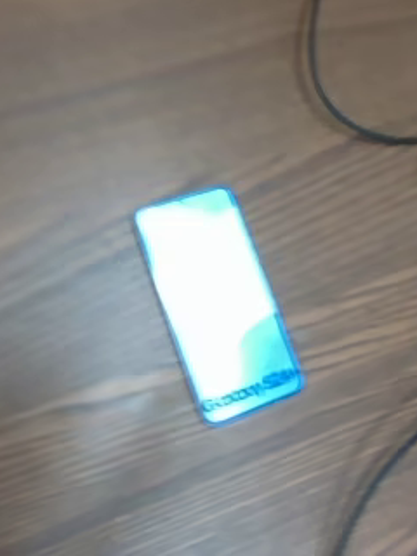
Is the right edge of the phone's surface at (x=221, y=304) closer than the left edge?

nope

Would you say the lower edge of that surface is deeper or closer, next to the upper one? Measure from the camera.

closer

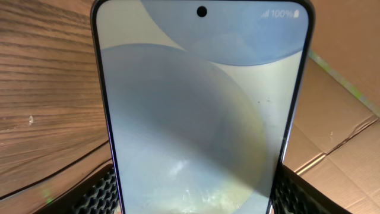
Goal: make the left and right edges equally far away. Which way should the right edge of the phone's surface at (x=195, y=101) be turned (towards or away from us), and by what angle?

0 degrees

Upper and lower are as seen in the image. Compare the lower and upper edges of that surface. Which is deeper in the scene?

lower

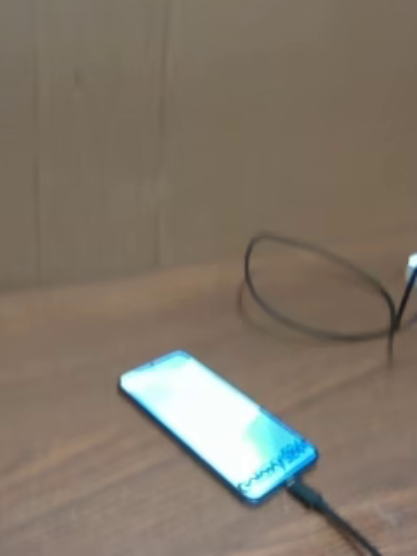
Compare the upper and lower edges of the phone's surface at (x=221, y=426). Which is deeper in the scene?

upper

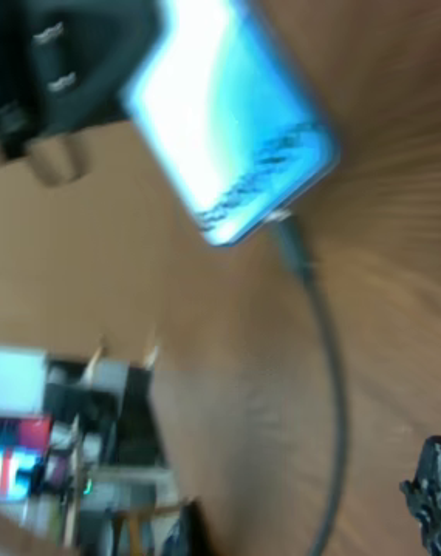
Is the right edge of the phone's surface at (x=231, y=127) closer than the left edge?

yep

